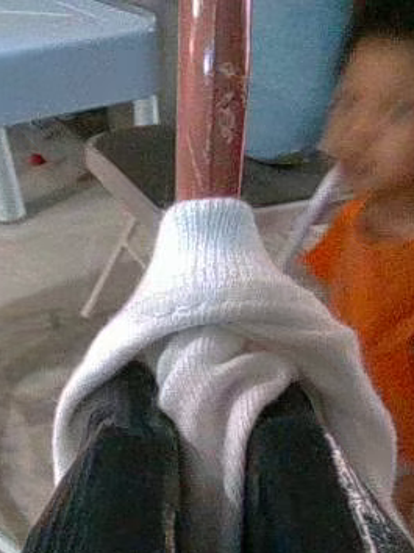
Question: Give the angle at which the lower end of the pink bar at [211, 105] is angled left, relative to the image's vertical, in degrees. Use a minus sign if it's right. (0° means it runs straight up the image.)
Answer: 2

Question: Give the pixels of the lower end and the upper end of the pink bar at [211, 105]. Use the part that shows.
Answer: [208, 199] and [214, 0]

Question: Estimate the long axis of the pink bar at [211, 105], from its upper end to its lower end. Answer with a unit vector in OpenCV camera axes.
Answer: (-0.03, 0.98, 0.18)

